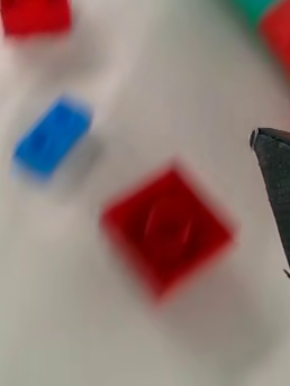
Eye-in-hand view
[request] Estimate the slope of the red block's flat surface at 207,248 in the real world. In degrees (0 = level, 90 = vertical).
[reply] 3 degrees
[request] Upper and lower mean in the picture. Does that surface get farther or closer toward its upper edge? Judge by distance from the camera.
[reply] Farther
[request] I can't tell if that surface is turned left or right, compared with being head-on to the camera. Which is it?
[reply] Right
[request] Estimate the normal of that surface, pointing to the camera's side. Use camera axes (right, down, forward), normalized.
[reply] x=0.08, y=-0.39, z=-0.92
